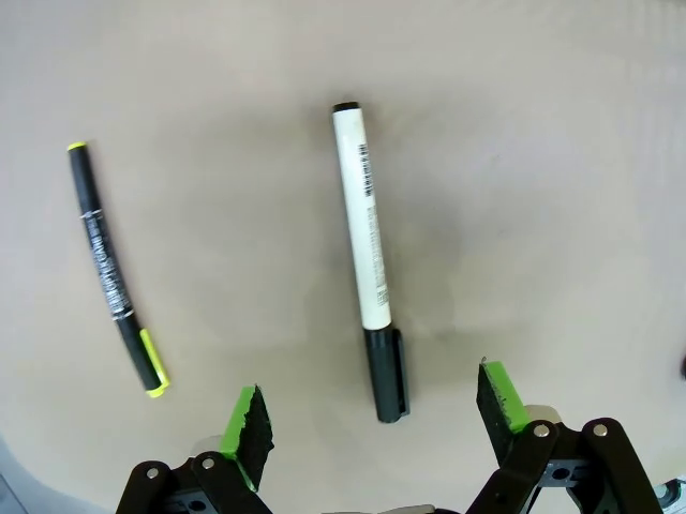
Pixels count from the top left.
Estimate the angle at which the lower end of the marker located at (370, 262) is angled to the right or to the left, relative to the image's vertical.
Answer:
8° to the right
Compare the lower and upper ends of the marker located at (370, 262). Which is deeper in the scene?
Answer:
the lower end
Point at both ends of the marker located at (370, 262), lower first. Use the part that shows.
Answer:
(392, 422) and (345, 102)
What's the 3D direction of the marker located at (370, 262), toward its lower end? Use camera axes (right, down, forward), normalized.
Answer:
[0.16, 0.96, 0.25]
